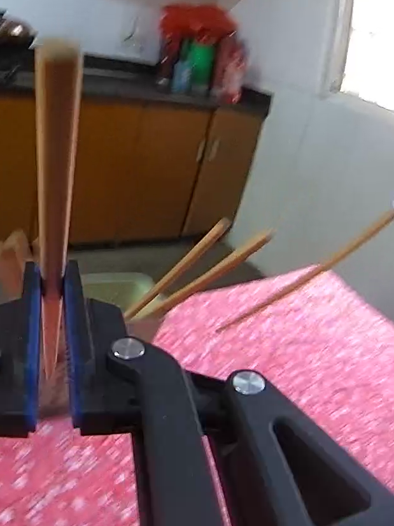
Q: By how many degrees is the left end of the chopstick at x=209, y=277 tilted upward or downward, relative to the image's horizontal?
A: 34 degrees down.
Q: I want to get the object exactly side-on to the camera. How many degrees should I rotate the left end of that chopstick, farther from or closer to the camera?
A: Turn it 26 degrees closer to the camera.
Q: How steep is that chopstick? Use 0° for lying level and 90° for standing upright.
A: 59 degrees.
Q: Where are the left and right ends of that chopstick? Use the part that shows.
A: x=141, y=320 and x=273, y=230
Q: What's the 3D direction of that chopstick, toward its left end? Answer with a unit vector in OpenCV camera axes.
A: x=-0.75, y=0.52, z=0.42
